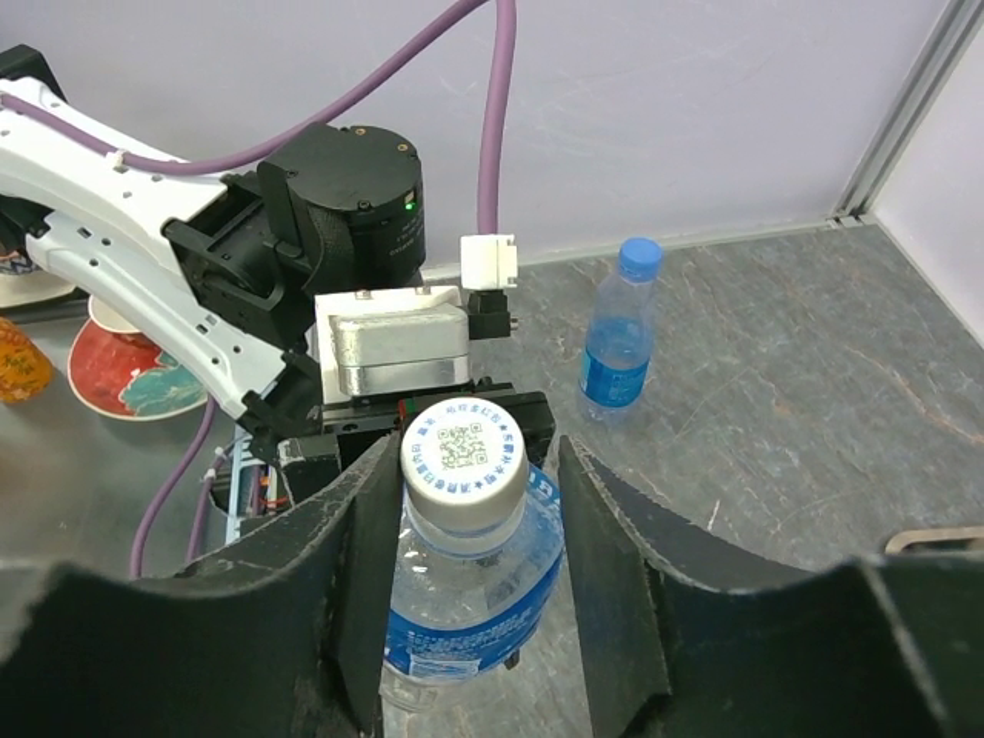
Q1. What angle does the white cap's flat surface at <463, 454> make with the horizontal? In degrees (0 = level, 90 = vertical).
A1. 3 degrees

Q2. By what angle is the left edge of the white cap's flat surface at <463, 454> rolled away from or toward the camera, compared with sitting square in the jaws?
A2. 3 degrees away

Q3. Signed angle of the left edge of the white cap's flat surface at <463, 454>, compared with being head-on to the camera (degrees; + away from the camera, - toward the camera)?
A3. 6

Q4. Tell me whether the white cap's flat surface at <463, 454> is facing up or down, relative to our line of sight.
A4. Up

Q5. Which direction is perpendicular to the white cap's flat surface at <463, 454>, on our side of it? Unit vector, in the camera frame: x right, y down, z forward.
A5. [-0.05, -0.60, -0.80]

